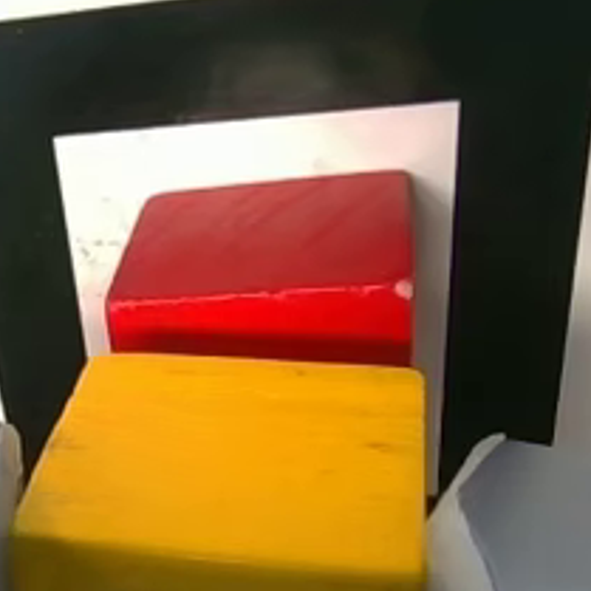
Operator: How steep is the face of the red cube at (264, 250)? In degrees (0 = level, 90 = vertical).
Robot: 89°
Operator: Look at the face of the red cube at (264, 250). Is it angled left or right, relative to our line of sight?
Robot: left
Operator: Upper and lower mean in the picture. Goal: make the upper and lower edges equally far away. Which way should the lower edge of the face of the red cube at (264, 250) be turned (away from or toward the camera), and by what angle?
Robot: turn it away from the camera by 66°
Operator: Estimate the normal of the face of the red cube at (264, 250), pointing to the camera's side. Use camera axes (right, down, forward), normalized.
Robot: x=-0.08, y=-0.89, z=-0.44
